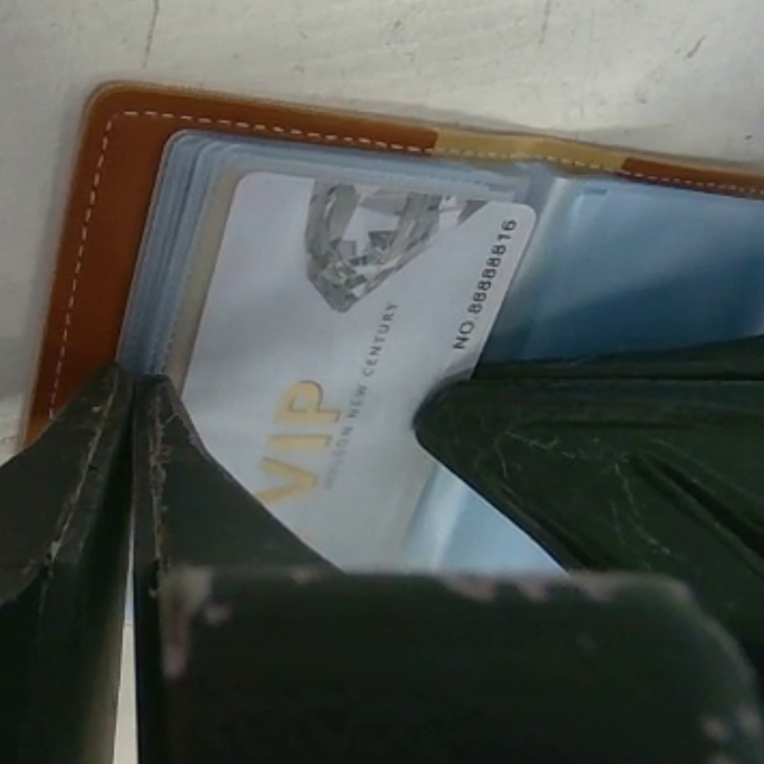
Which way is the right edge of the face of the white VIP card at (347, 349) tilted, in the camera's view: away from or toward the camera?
away

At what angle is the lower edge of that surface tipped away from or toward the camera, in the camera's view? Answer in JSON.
{"direction": "away", "degrees": 35}

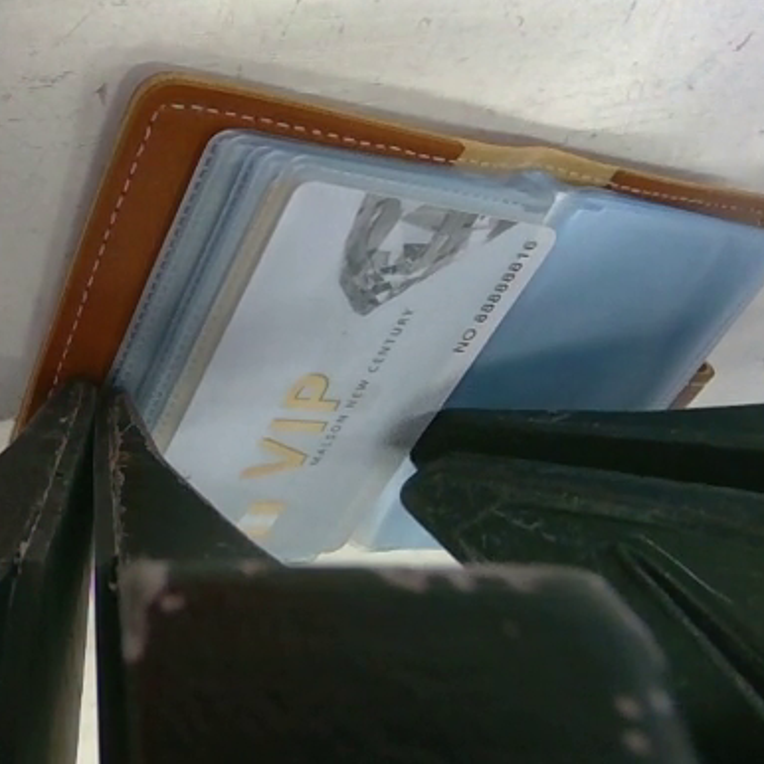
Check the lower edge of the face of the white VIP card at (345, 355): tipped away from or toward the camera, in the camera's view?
away

